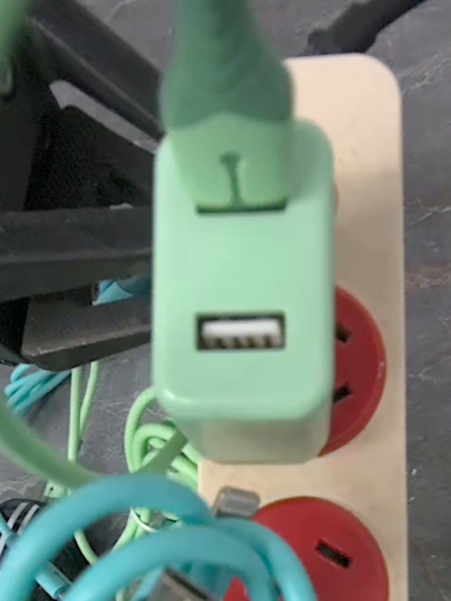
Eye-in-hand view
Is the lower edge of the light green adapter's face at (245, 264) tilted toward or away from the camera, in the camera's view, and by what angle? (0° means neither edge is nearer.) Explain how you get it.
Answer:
Normal (right, down, forward): [-0.17, -0.34, -0.92]
Result: 23° toward the camera.
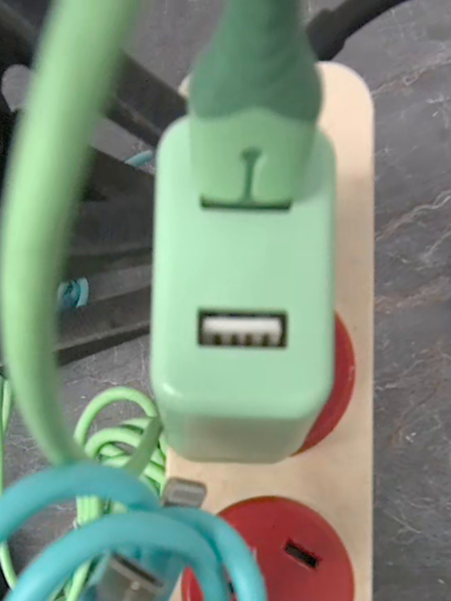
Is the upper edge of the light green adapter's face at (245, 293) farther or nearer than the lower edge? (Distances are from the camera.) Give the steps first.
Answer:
Normal (right, down, forward): [-0.01, -0.31, -0.95]
Result: Farther.
